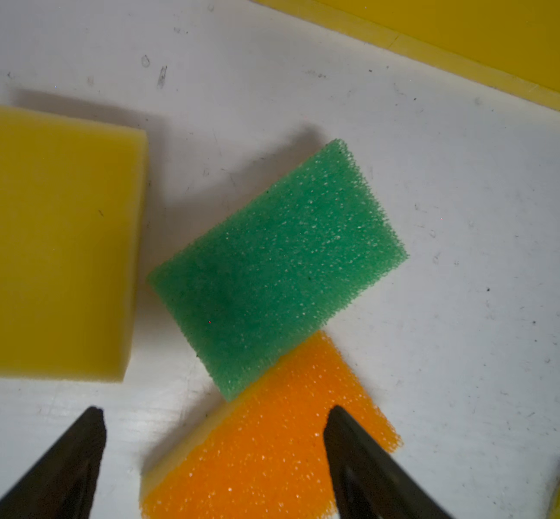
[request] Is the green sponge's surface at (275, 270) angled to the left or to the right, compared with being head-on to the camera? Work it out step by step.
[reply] Normal (right, down, forward): (0.37, 0.05, -0.93)
Result: To the right
